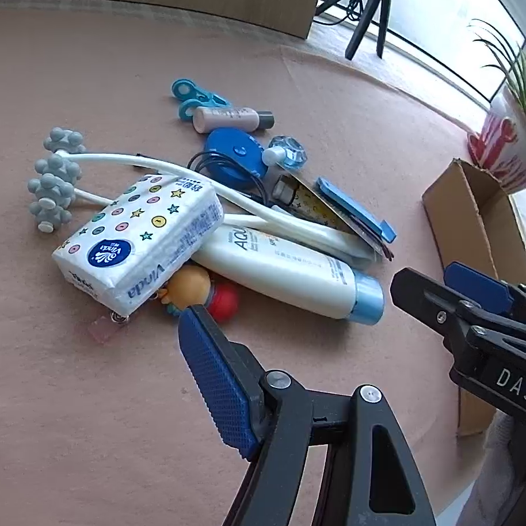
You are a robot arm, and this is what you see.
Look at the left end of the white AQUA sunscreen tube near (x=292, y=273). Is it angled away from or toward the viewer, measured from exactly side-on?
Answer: Toward
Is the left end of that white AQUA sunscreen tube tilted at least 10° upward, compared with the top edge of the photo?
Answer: Yes
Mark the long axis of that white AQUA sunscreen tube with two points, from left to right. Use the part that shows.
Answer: (x=198, y=239) and (x=384, y=308)
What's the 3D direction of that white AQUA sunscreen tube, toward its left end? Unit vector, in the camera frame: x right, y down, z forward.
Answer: (-0.89, -0.32, -0.32)
